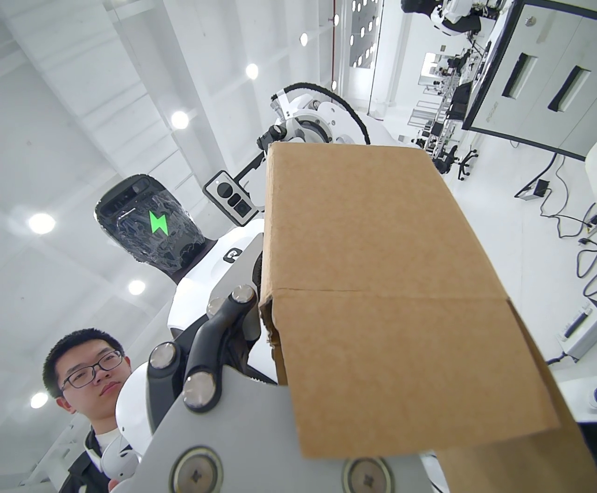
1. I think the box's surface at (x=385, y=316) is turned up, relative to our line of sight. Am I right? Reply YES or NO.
YES
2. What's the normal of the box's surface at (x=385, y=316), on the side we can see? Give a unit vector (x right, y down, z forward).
[0.04, -0.53, -0.85]
